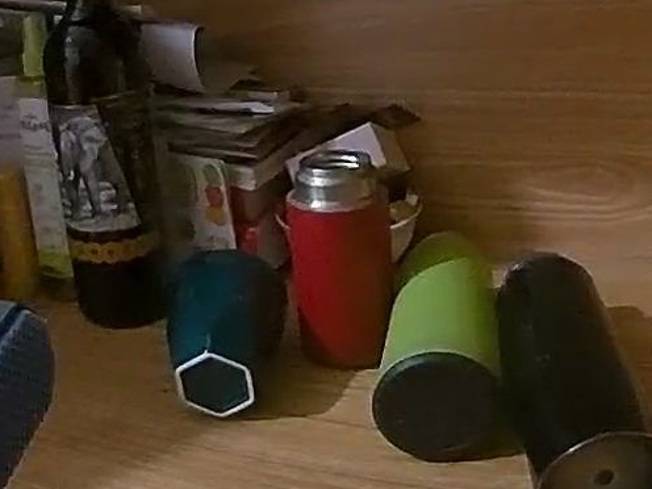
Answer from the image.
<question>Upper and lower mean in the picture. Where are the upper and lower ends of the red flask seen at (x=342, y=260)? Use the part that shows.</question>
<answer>(x=336, y=150) and (x=349, y=370)</answer>
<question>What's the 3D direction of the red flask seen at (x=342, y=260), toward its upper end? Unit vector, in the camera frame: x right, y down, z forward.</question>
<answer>x=-0.05, y=-0.95, z=-0.32</answer>
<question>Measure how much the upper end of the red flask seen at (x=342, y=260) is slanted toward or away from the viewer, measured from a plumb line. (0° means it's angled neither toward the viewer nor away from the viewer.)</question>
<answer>4° away from the viewer.</answer>
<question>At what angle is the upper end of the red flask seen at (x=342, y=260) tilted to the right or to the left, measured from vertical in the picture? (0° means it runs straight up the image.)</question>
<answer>3° to the left.</answer>
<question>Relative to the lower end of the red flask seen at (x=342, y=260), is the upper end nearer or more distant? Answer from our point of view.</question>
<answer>Nearer.</answer>
